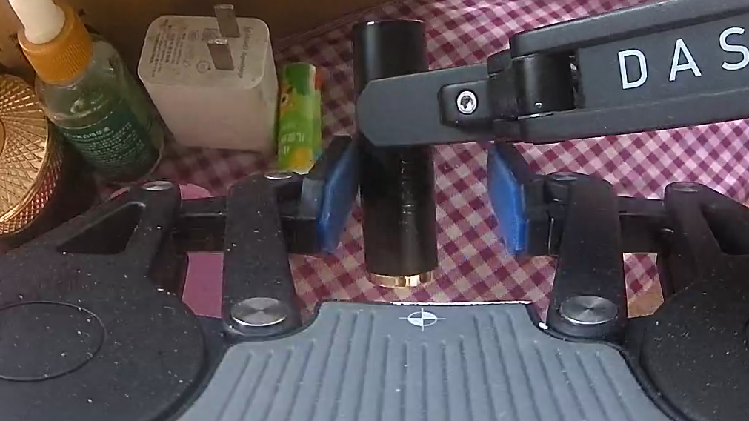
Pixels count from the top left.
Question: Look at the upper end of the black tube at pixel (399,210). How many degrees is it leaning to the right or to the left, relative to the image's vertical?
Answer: left by 4°

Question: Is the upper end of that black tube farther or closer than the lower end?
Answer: closer

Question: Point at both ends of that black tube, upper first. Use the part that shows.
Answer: (394,133) and (404,286)

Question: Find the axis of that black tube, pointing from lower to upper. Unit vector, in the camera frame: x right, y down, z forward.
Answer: [-0.06, -0.98, -0.21]

